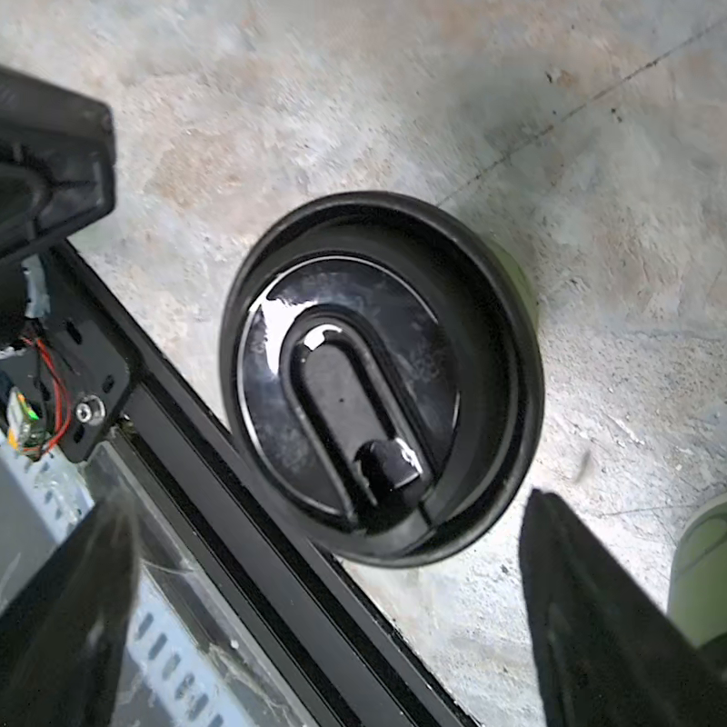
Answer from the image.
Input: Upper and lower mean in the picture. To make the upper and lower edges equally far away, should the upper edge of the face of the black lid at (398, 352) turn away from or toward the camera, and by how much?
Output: turn it away from the camera by 8 deg
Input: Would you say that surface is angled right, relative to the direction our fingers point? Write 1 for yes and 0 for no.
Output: 0
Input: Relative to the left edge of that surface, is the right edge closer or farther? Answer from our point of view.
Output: closer
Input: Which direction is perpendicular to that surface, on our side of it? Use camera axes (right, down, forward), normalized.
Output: x=-0.38, y=0.14, z=-0.91
